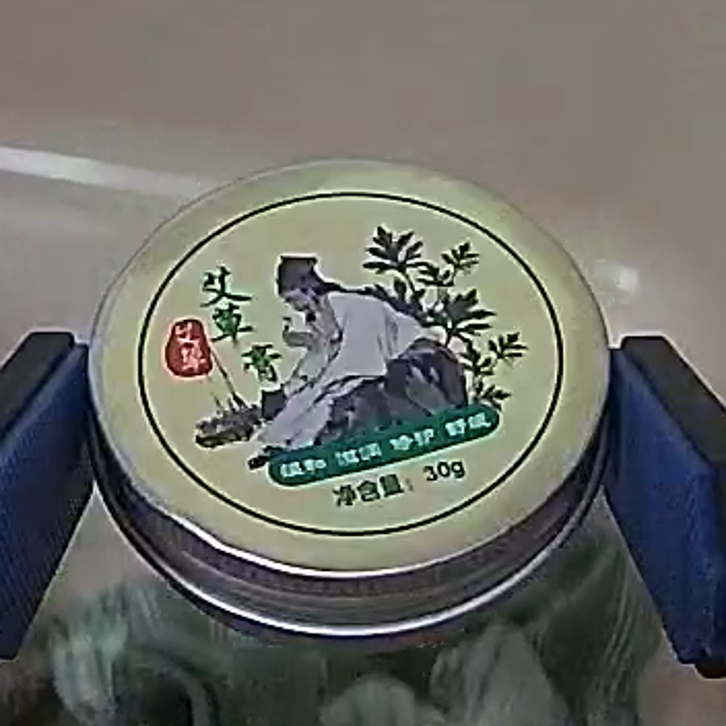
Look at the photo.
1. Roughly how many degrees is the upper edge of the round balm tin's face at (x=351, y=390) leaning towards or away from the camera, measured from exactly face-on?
Away from the camera by 33°
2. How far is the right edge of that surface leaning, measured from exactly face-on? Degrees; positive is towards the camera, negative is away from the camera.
0
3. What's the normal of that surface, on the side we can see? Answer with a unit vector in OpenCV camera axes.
[0.01, -0.56, -0.83]
